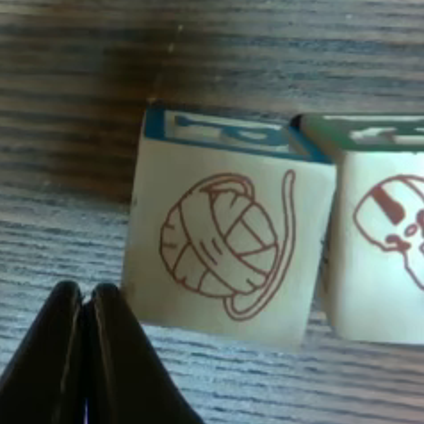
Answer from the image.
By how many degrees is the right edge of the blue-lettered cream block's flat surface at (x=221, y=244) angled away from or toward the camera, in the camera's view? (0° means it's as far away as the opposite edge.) Away by 7 degrees
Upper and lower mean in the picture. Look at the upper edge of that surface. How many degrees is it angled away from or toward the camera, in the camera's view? Toward by 18 degrees
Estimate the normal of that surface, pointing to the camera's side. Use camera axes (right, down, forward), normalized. x=0.10, y=0.25, z=-0.96
